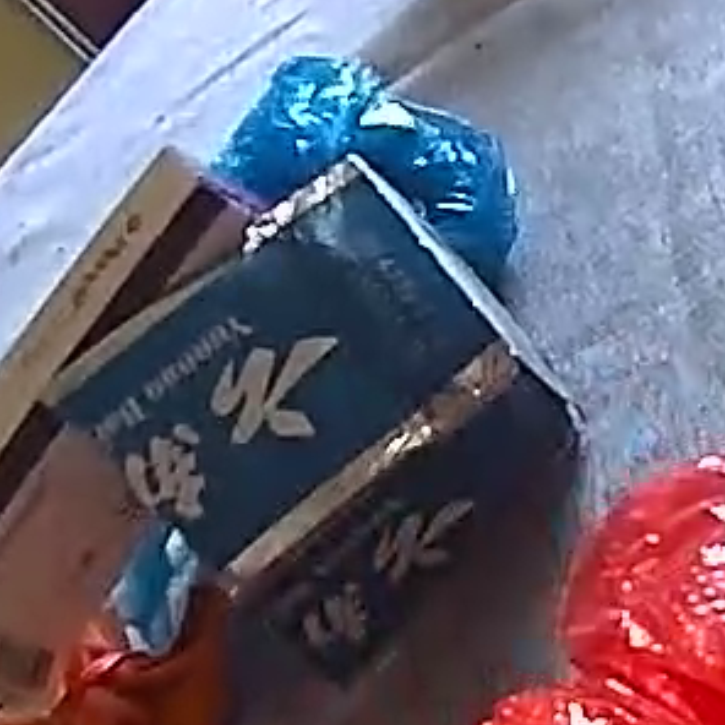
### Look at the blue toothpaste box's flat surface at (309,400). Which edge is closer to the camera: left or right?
The right edge.

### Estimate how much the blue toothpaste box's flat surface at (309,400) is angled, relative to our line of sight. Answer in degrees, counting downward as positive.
-13

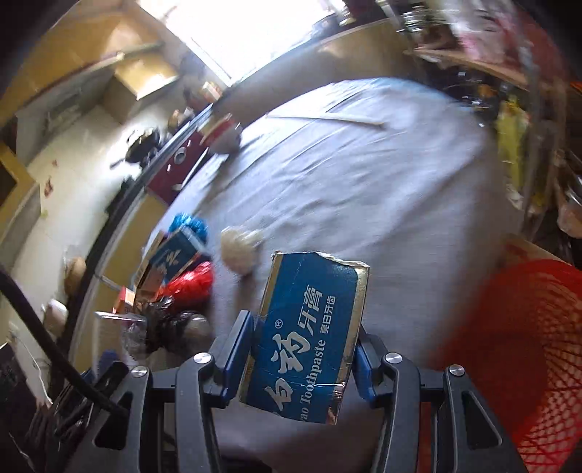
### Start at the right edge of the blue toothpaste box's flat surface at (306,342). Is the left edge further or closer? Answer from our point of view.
Further.

